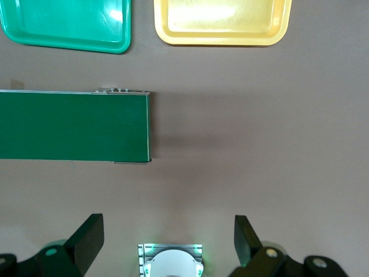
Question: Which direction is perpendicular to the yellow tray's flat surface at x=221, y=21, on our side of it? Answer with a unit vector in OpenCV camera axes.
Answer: x=0.00, y=0.36, z=-0.93

